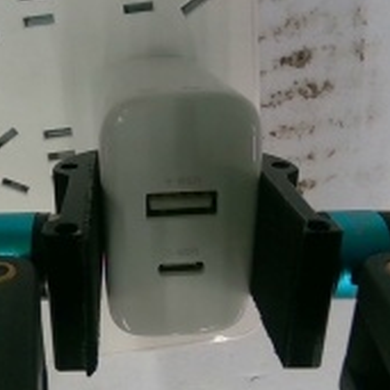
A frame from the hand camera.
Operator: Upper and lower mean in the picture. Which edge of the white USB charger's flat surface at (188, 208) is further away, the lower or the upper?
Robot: Lower
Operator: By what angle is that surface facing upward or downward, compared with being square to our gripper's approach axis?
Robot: Down by 1°
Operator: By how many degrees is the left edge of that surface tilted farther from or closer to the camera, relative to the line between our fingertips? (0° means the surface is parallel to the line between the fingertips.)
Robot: Closer by 2°
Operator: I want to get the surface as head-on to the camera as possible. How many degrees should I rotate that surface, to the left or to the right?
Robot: Turn it left by 10°
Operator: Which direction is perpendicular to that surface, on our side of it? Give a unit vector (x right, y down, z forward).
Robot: (0.17, 0.31, -0.94)
